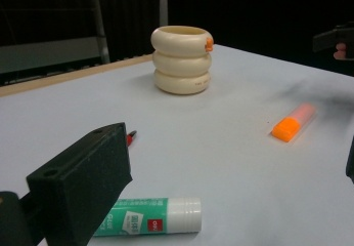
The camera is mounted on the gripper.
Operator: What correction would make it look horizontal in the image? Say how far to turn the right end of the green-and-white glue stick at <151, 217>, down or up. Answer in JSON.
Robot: {"turn": "down", "degrees": 3}
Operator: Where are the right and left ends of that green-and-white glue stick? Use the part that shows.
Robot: <201, 214> and <95, 220>
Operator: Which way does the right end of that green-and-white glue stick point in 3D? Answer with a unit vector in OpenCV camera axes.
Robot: x=1.00, y=-0.01, z=-0.04
